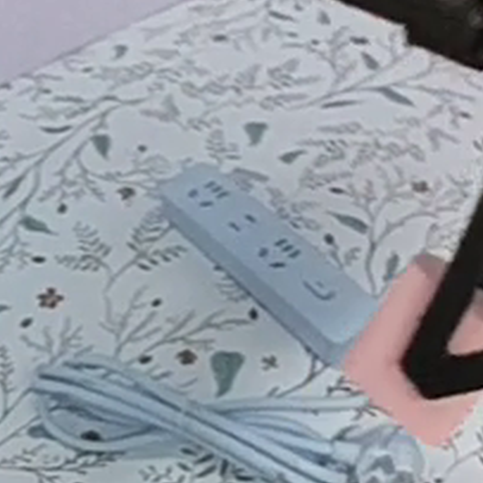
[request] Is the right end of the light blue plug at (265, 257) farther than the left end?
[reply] No.
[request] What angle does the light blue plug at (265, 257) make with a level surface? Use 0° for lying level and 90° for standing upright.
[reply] 0°.
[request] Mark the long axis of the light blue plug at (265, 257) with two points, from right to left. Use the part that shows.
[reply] (356, 344) and (173, 172)
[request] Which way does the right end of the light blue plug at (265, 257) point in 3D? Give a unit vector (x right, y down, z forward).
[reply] (0.62, 0.58, -0.54)
